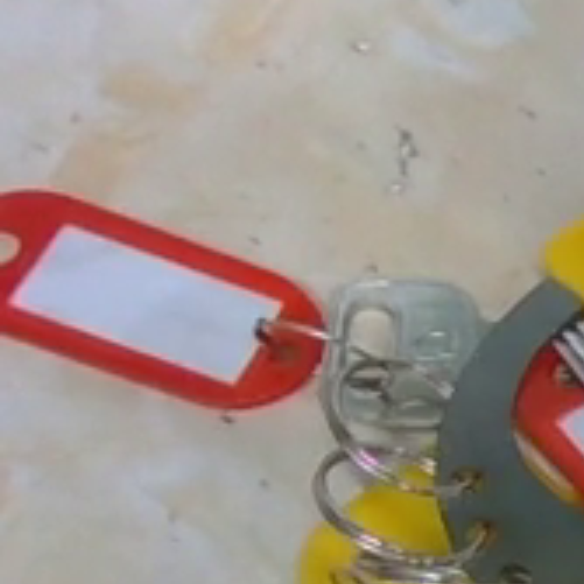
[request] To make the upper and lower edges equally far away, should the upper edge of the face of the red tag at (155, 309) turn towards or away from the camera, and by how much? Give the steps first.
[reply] Normal (right, down, forward): (-0.14, -0.46, -0.88)
Result: turn it towards the camera by 27 deg
